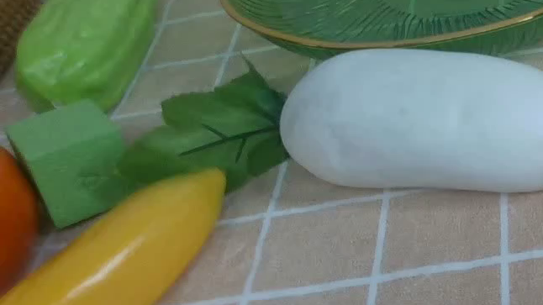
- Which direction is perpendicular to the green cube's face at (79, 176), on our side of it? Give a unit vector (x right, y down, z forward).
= [0.34, 0.43, -0.84]
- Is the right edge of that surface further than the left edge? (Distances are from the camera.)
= yes
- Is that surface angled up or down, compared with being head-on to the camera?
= down
